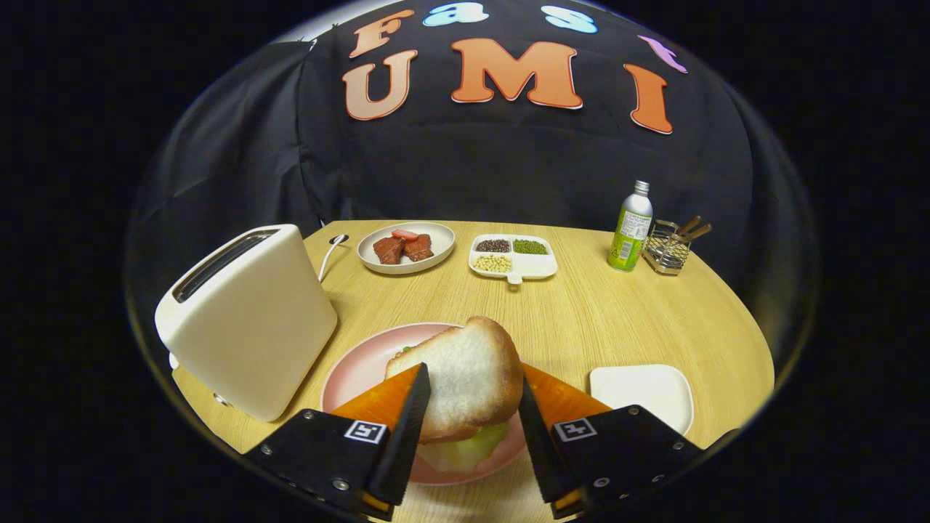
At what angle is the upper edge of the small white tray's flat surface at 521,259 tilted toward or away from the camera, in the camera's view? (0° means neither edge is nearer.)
away by 59°
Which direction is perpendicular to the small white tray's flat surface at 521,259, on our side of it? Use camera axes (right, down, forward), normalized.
[-0.03, -0.85, -0.53]
